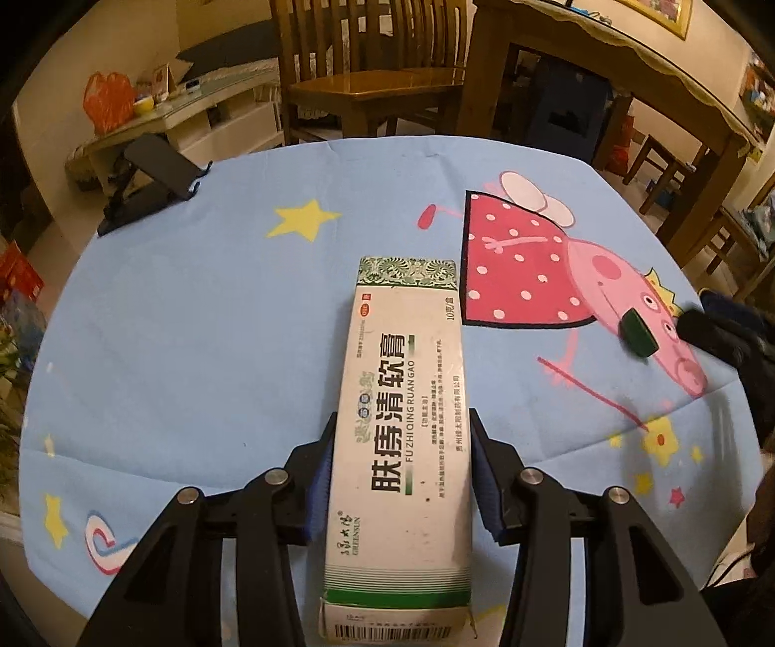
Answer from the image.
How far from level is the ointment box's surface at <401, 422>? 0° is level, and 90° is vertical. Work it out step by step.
Normal (right, down, forward): (-0.04, -0.58, -0.81)
Up: (0.01, -0.56, -0.83)
Result: 3 degrees.
